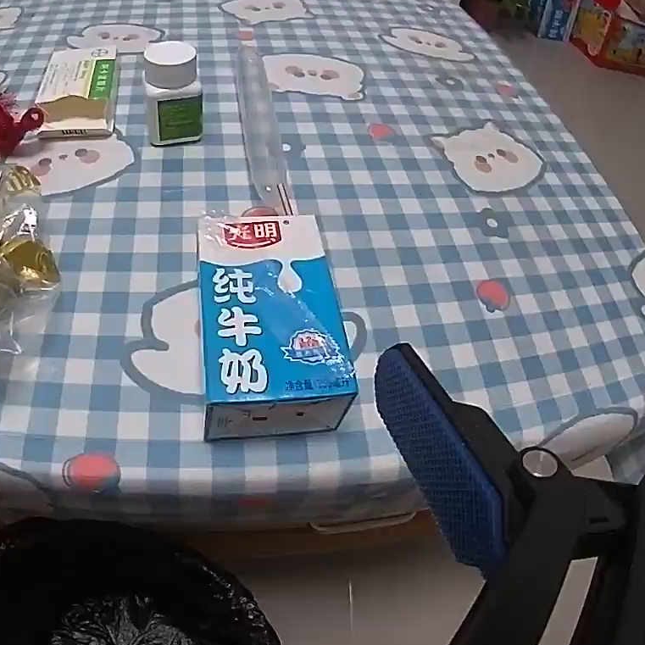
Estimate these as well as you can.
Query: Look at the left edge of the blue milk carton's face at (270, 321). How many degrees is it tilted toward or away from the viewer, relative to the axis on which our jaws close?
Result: away by 2 degrees
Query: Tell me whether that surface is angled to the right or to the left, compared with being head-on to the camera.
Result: right
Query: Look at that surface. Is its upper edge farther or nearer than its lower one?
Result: farther
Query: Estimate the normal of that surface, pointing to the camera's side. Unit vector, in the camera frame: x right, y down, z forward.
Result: [0.19, -0.57, -0.80]
